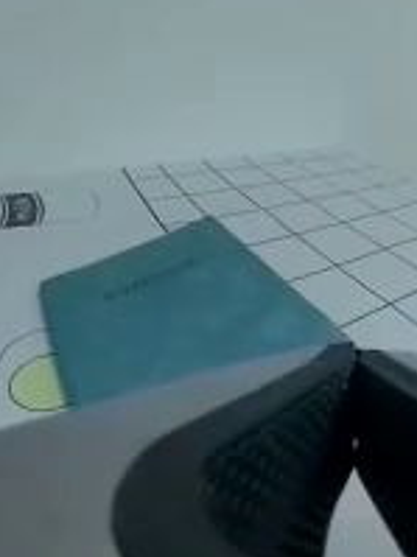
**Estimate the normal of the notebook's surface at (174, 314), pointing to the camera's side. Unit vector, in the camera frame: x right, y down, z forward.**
(-0.21, -0.74, -0.63)

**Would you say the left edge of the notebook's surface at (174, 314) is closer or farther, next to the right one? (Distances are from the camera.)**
farther

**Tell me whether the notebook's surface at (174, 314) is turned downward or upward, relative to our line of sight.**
up

